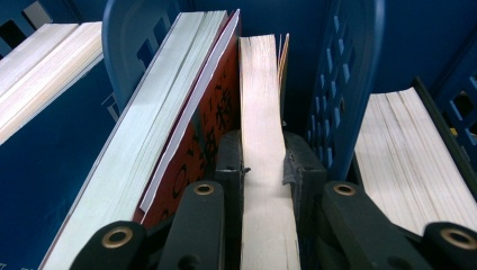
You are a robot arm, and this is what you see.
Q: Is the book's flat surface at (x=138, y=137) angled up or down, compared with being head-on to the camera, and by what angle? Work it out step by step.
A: Normal (right, down, forward): [-0.08, -0.60, -0.79]
Result: 40 deg up
